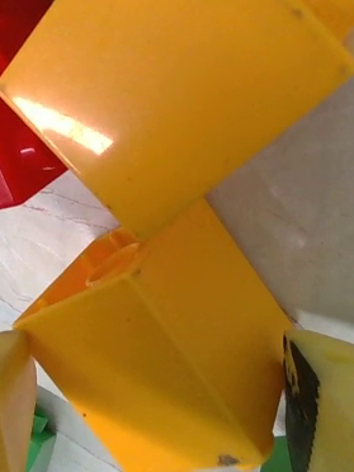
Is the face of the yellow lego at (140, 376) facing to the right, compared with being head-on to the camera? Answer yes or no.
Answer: no
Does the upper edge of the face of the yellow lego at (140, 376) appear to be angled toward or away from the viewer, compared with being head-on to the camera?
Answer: toward
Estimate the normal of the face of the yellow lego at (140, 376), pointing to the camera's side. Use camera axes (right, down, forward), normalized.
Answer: x=-0.32, y=0.49, z=-0.81
